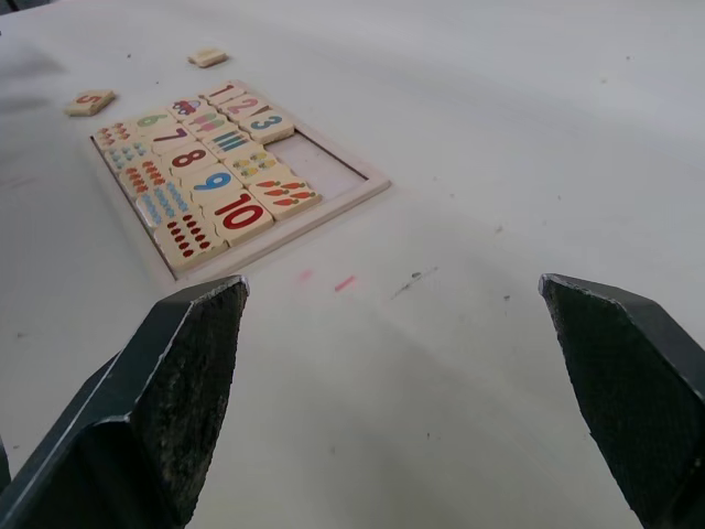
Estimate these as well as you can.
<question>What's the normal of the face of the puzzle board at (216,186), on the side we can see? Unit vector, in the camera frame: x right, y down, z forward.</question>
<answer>[-0.08, -0.69, -0.72]</answer>
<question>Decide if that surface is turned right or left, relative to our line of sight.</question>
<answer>Left.</answer>
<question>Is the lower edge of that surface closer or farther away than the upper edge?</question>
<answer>Closer.</answer>
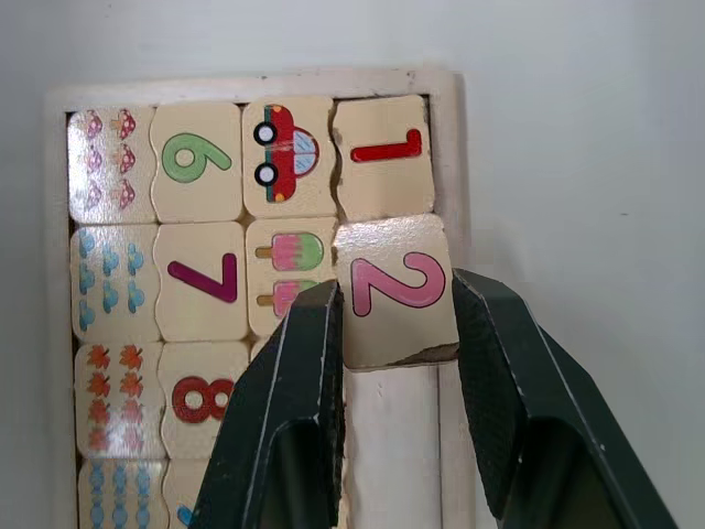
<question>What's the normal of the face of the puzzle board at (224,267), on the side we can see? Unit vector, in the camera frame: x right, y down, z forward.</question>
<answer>[-0.02, 0.04, -1.00]</answer>
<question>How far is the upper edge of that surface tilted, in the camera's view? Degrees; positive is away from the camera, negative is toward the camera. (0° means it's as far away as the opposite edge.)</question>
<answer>-3</answer>
